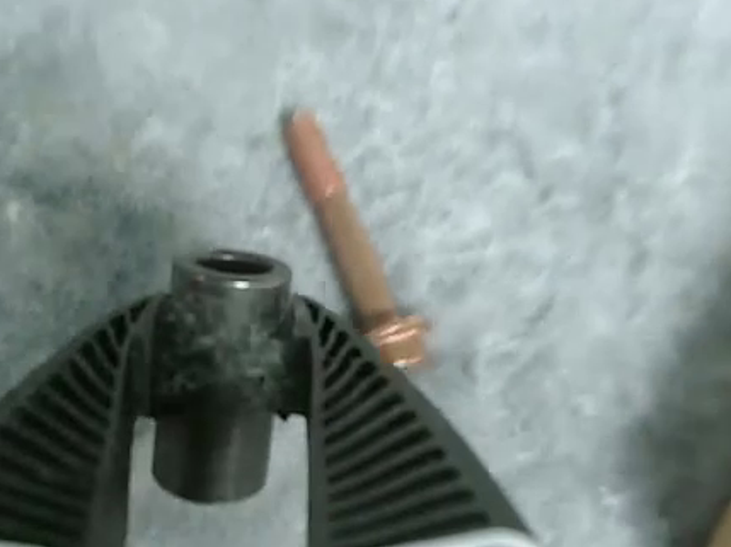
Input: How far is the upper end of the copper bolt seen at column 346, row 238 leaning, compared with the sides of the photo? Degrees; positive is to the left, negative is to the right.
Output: 23
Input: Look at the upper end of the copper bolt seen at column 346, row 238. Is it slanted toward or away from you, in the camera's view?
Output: away from me
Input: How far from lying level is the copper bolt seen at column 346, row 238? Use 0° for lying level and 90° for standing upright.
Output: 3 deg
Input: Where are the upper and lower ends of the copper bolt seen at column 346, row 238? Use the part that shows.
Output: column 292, row 112 and column 403, row 369
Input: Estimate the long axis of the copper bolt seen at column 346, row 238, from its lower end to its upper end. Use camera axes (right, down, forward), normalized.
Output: x=-0.37, y=-0.87, z=0.32
